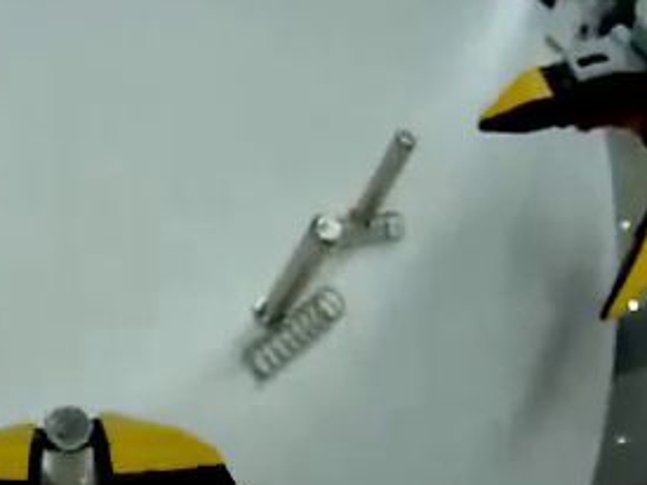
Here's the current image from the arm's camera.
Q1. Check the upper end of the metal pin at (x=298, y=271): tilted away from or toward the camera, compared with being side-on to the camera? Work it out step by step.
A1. Ends: upper (x=334, y=216); lower (x=261, y=323)
Axis, lower to upper (right, down, forward): x=0.43, y=-0.63, z=-0.65
Result: toward

